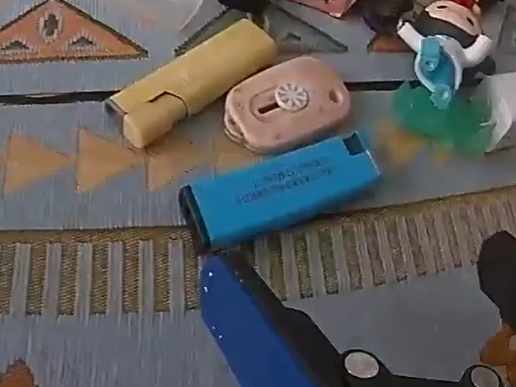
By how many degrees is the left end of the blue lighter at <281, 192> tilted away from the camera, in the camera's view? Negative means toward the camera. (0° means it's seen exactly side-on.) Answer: -29
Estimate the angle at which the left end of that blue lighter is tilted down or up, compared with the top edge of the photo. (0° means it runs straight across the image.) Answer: Down by 20°
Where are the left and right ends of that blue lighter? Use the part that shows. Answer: <185, 224> and <375, 155>
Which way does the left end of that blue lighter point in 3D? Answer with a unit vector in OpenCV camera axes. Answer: x=-0.87, y=0.27, z=-0.42
